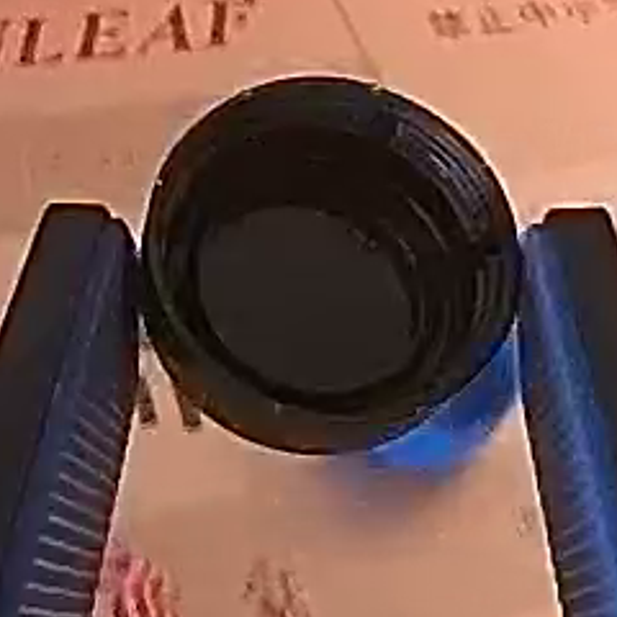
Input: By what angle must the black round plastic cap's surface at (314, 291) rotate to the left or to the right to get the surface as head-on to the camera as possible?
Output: Turn it 11° to the left
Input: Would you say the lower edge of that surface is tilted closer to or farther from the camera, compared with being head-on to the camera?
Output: Closer to the camera
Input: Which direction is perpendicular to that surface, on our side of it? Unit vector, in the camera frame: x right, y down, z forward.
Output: (0.18, -0.17, -0.97)
